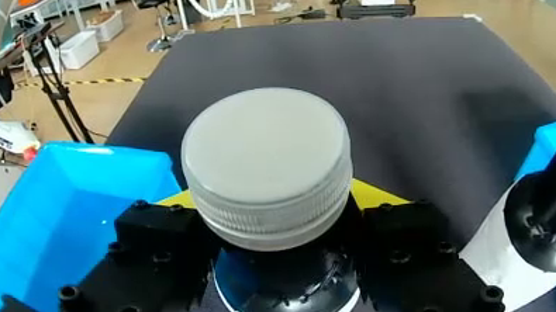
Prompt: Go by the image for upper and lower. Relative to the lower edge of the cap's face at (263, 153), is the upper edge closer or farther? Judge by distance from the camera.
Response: farther

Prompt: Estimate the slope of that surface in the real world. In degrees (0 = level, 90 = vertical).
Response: 10°

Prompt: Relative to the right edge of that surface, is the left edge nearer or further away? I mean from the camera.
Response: further away

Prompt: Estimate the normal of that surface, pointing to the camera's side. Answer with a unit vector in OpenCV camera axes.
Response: [-0.09, -0.53, -0.84]

